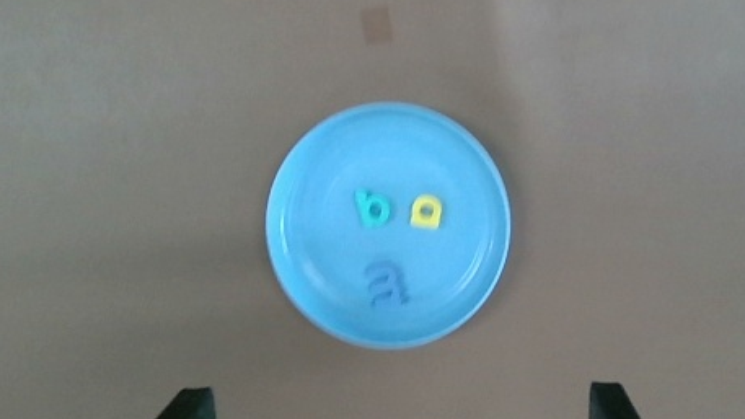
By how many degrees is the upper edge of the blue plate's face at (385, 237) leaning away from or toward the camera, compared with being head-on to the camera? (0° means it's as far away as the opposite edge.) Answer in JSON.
{"direction": "toward", "degrees": 10}
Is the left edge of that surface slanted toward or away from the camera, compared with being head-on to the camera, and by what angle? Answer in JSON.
{"direction": "away", "degrees": 6}
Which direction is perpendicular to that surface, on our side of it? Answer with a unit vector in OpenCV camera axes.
x=-0.12, y=0.13, z=-0.98
